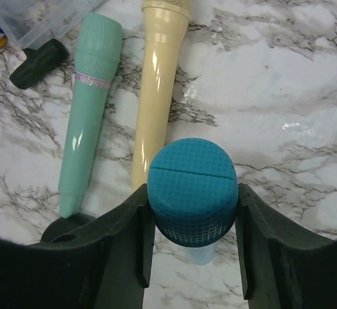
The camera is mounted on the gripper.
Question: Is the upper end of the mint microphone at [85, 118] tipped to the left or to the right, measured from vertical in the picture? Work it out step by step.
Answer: Ends: upper [105, 16]; lower [67, 218]
Result: To the right.

